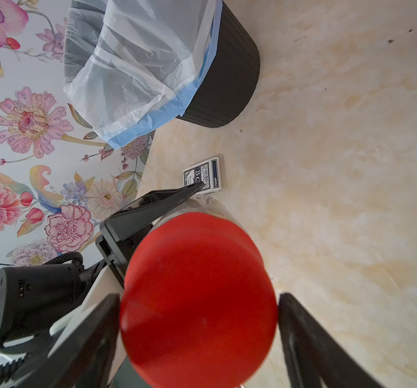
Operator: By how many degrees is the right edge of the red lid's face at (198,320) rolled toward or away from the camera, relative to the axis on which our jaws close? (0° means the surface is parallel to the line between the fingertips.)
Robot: 2° away from the camera.
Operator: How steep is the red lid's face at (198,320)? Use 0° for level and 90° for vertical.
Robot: 49°.
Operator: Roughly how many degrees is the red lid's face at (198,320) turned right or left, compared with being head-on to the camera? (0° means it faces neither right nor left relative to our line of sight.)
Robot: 2° right.
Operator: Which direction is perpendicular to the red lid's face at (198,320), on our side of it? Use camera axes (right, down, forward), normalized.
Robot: x=0.08, y=0.05, z=-1.00
